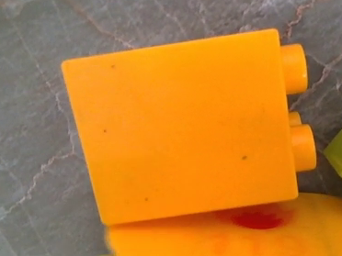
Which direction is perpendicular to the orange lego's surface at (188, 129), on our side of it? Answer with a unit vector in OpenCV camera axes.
(-0.21, 0.18, -0.96)

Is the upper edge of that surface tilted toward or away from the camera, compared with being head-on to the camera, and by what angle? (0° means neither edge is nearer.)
11 degrees toward the camera

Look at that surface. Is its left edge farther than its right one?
Yes

